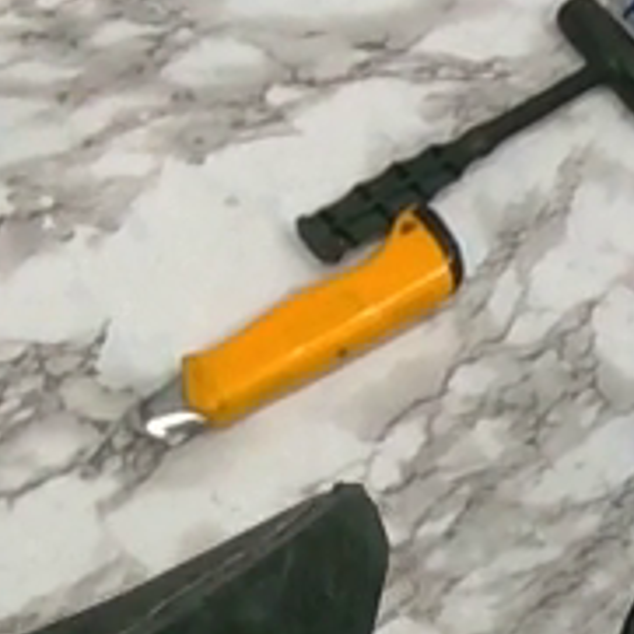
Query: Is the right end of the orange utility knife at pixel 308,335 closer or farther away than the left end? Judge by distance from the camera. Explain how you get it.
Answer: Ends: right 459,247; left 146,430
Axis, left to right (right, down, forward): [0.80, -0.49, 0.36]
Result: Farther away.
